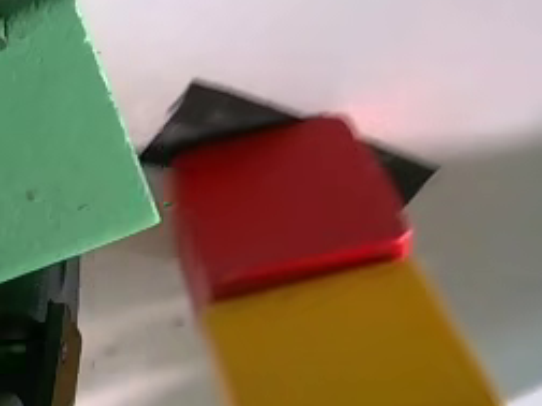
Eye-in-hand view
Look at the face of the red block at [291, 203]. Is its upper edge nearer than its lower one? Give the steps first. Normal (right, down, forward): x=-0.03, y=-0.69, z=-0.72
Result: No.
